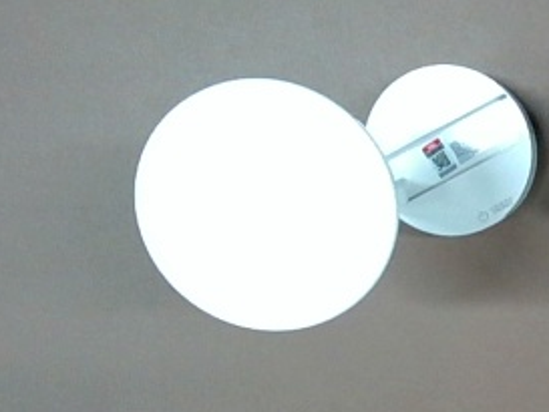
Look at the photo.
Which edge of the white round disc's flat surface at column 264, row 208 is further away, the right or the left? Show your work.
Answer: Normal (right, down, forward): x=-0.33, y=0.05, z=-0.94
Result: left
